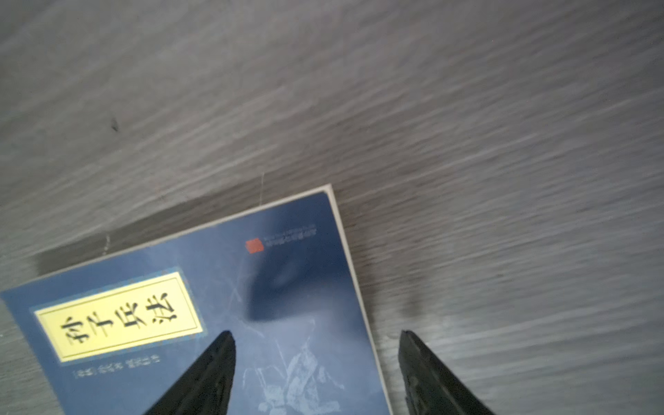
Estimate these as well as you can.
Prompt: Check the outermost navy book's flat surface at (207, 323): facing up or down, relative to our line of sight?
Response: Down

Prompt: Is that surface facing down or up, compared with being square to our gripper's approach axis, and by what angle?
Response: 16 degrees up

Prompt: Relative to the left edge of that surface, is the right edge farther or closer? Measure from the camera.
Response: Closer

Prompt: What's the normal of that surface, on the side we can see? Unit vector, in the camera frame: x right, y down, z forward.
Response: x=-0.09, y=0.17, z=-0.98

